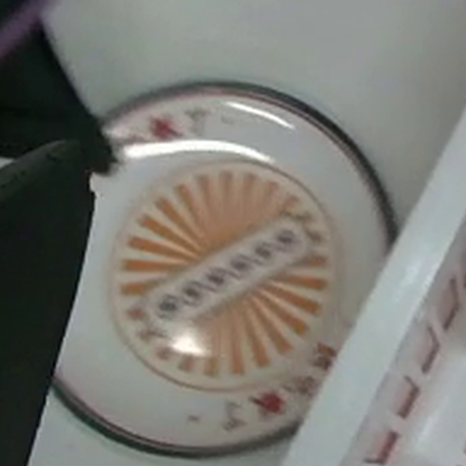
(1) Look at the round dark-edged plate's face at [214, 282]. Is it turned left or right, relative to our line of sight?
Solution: left
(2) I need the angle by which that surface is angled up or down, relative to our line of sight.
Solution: 10° up
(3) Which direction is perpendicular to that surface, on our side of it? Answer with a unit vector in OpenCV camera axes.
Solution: (-0.18, -0.21, -0.96)
